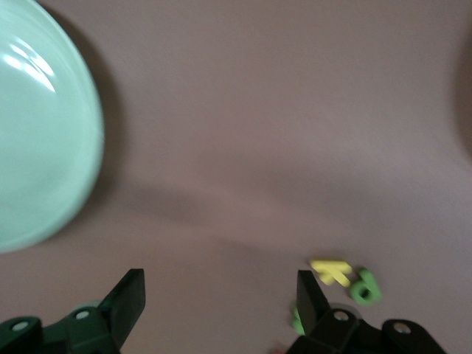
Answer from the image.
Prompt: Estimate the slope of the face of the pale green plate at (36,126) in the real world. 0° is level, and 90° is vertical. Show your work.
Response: Normal (right, down, forward): x=0.00, y=0.18, z=-0.98
Up: x=0.04, y=0.19, z=-0.98
Result: 2°

